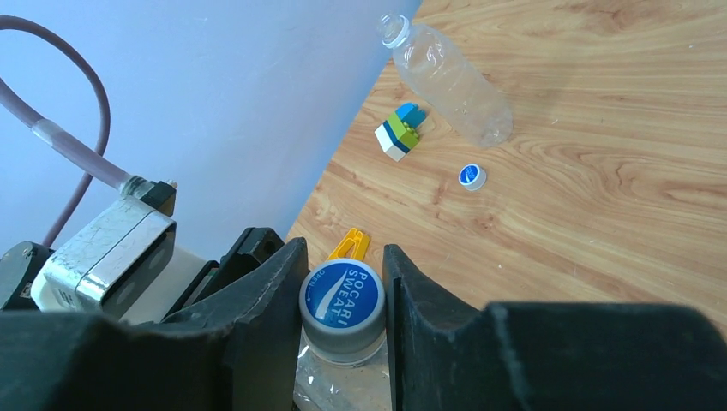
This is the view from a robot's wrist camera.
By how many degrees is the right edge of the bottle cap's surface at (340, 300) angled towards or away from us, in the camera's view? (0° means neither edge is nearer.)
Towards by 7°.
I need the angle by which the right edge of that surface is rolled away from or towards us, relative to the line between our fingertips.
Towards by 3°.
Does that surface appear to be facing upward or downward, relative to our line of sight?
Up.
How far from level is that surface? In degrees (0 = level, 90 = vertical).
42°.
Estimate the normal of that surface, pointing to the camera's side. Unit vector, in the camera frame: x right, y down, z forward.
(-0.06, -0.65, -0.76)
